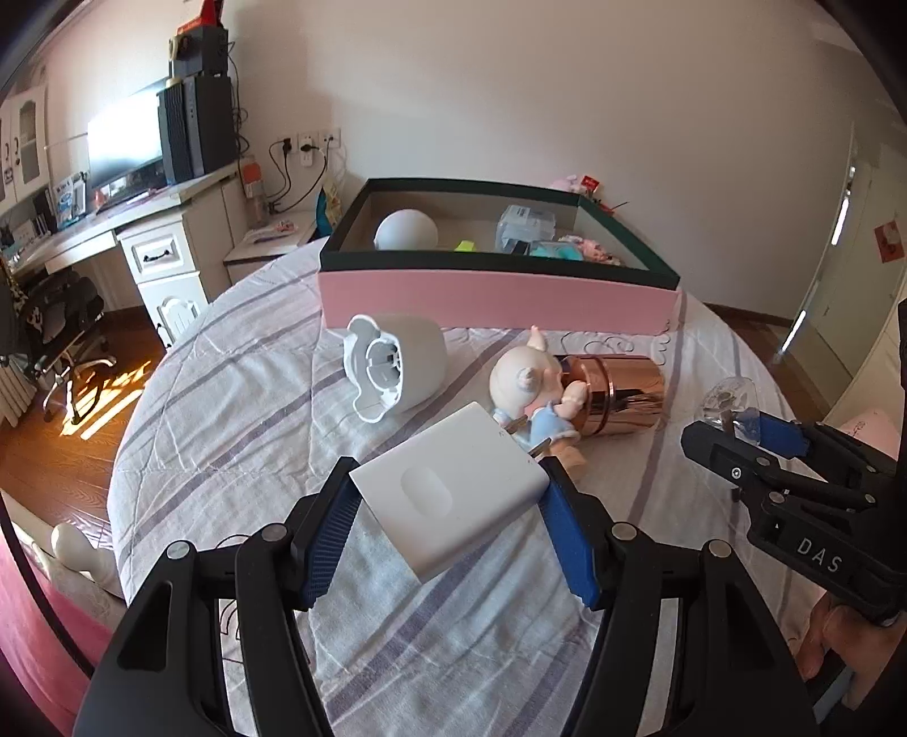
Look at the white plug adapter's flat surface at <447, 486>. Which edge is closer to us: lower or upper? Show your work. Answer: Normal (right, down, forward): (0.07, -0.67, -0.74)
Result: Lower.
